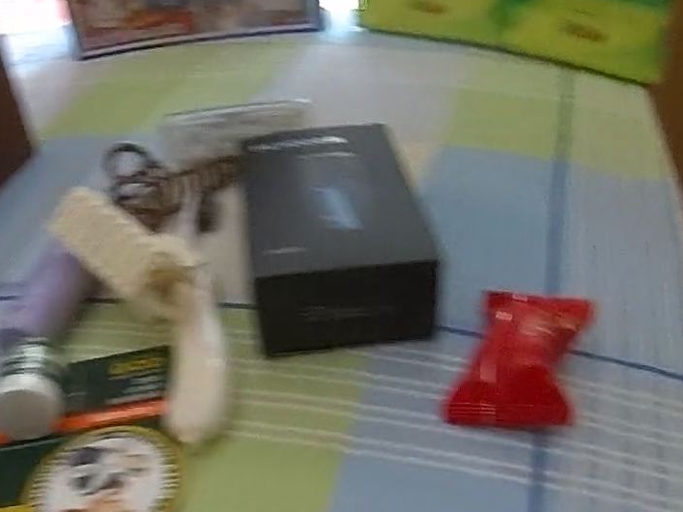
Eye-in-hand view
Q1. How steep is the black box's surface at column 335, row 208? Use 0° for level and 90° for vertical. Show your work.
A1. Normal (right, down, forward): x=-0.04, y=-0.79, z=-0.61
Up: x=-0.04, y=-0.80, z=-0.61
Result: 0°

